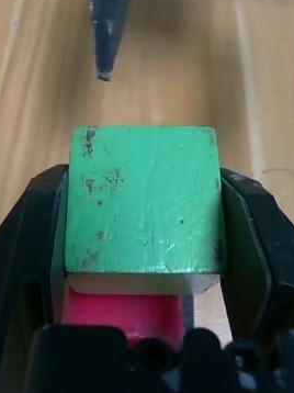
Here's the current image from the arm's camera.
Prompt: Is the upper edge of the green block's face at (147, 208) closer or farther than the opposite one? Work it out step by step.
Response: Normal (right, down, forward): x=0.06, y=-0.35, z=-0.94
Result: farther

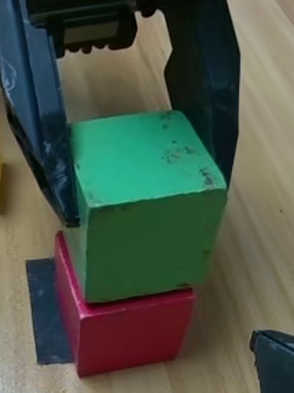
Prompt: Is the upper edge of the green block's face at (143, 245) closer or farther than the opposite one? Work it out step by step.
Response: Normal (right, down, forward): x=0.27, y=0.60, z=-0.75
Result: closer

